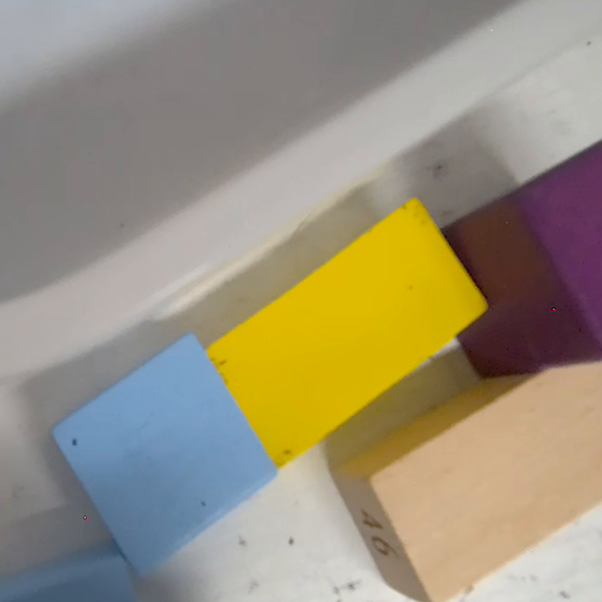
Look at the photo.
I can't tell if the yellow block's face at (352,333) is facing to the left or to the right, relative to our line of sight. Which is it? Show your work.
Normal (right, down, forward): (0.40, -0.16, -0.90)
Result: right
